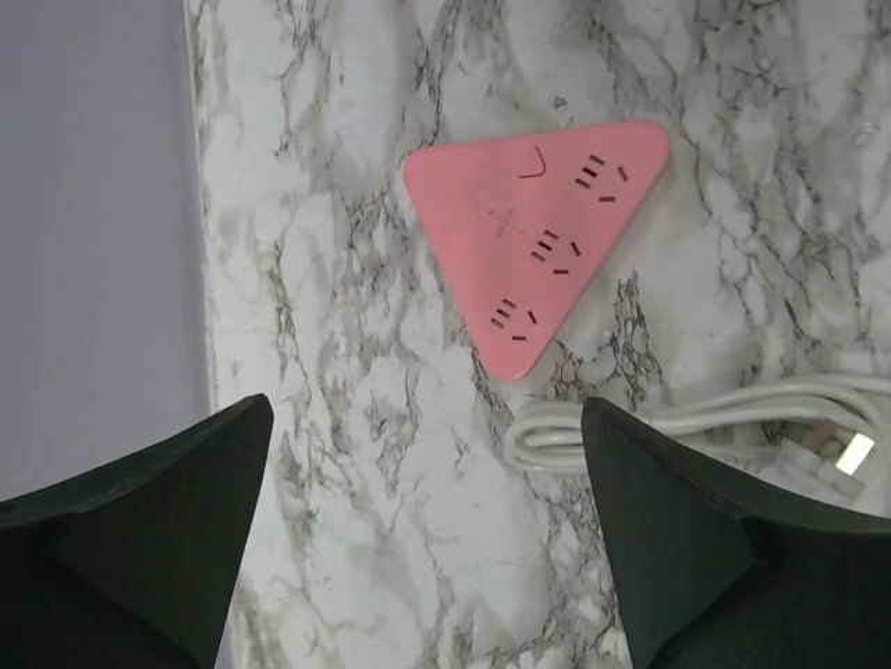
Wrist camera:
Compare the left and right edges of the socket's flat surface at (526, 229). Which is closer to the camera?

Right

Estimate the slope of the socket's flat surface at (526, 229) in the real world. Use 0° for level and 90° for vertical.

11 degrees

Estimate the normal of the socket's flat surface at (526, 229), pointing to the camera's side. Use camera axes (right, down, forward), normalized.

(-0.29, 0.21, -0.93)

